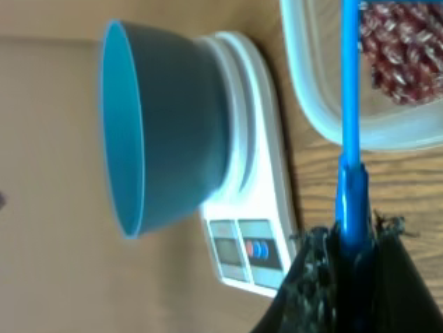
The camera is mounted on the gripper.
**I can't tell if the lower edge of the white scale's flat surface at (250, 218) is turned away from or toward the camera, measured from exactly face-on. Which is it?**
Away.

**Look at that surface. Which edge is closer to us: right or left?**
Right.

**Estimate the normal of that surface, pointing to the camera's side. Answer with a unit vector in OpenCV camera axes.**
x=-0.91, y=0.21, z=-0.37

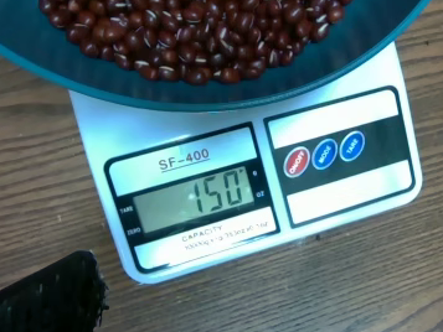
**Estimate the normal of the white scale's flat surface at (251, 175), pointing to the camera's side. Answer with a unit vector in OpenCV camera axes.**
x=0.01, y=0.18, z=-0.98

